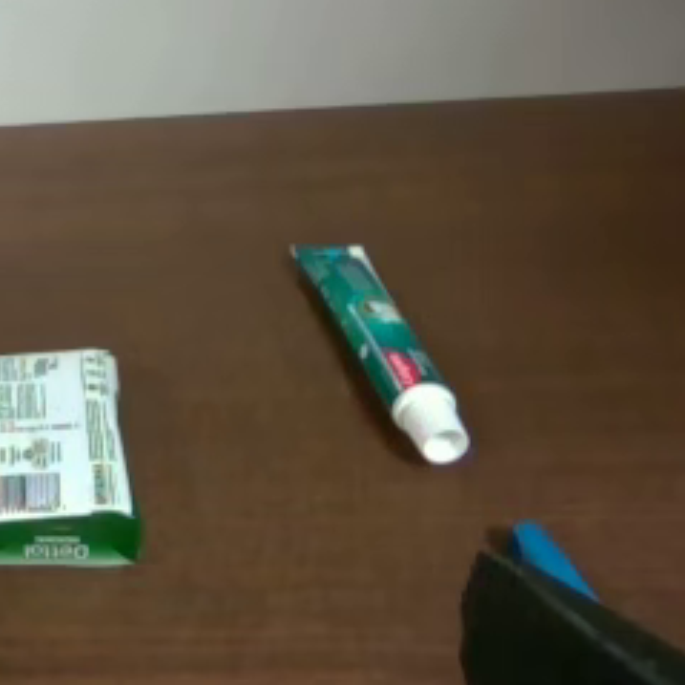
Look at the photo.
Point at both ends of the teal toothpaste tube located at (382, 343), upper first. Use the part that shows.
(313, 236) and (455, 459)
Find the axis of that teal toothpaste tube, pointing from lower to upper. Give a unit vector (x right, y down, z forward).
[-0.29, -0.55, 0.78]
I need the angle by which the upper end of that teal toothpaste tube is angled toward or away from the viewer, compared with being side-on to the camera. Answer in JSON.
{"direction": "away", "degrees": 51}
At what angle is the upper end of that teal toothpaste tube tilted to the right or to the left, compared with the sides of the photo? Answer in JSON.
{"direction": "left", "degrees": 33}
